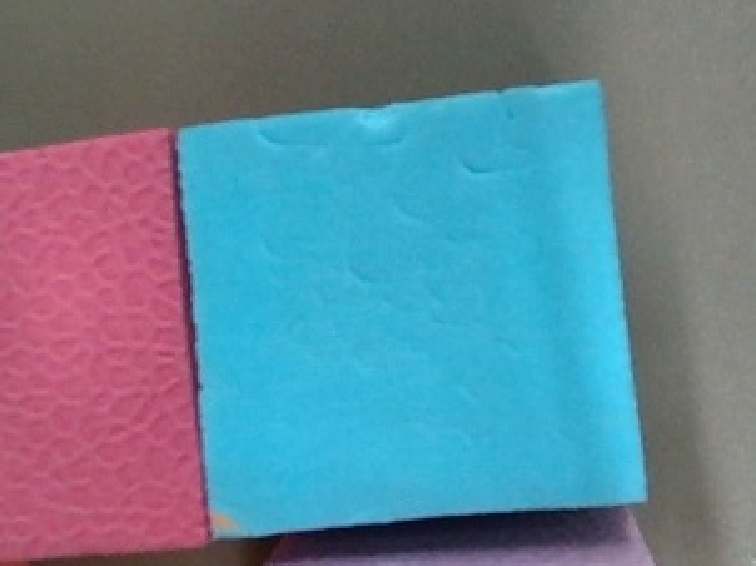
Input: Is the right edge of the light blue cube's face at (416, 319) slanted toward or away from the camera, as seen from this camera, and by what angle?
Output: 11° toward.
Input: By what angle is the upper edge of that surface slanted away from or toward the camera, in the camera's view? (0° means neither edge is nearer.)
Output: 2° away.
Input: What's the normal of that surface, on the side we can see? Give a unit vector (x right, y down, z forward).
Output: (-0.24, -0.06, -0.97)
